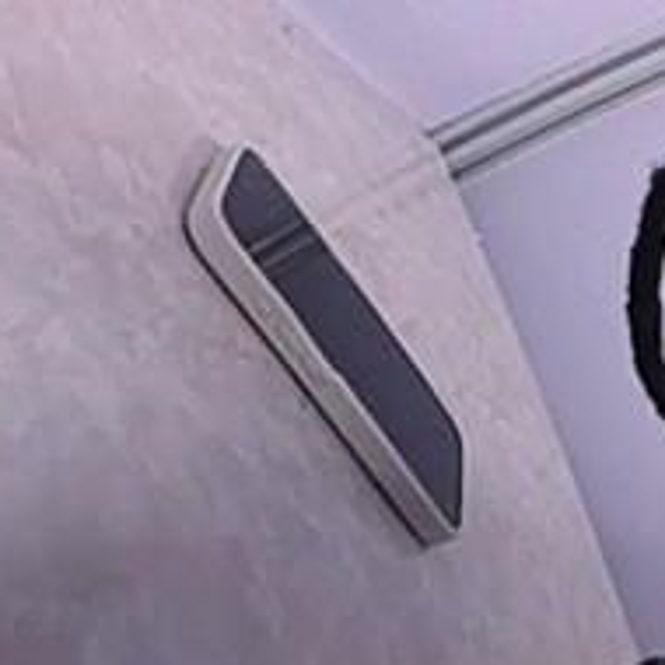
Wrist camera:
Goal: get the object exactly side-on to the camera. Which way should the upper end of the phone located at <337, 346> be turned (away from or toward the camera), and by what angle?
Turn it away from the camera by 22 degrees

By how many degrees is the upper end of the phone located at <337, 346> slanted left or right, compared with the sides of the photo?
Left by 37 degrees

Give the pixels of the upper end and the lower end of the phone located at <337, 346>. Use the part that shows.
<200, 172> and <470, 524>

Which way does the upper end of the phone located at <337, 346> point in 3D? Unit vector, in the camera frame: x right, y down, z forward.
[-0.56, -0.75, -0.36]

